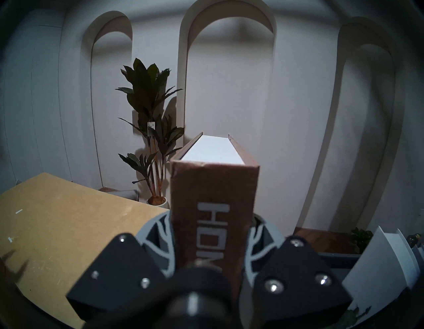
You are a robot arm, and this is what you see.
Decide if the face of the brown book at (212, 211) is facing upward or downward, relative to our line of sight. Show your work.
Normal (right, down, forward): [-0.03, 0.28, -0.96]
Result: downward
